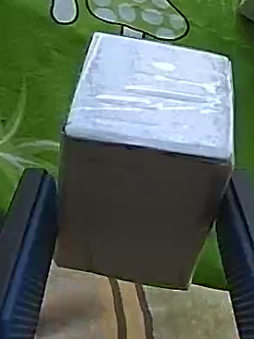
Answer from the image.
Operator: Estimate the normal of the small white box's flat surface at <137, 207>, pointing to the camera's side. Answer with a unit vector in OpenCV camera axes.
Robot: (-0.09, 0.67, -0.74)
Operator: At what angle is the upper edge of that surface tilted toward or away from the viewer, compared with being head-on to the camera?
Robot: toward by 46 degrees
